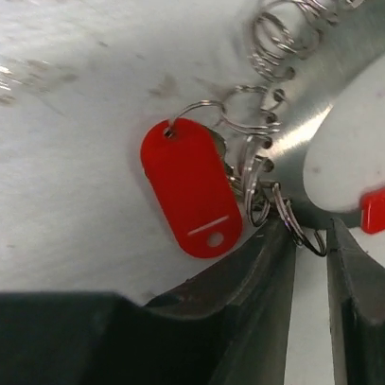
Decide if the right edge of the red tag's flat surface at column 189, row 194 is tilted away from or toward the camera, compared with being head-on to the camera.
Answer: Away from the camera
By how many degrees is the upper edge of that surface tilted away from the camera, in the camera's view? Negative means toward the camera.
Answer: -15
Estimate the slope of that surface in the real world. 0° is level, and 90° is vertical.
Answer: 1°
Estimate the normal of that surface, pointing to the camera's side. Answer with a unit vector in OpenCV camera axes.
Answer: x=0.18, y=0.26, z=-0.95
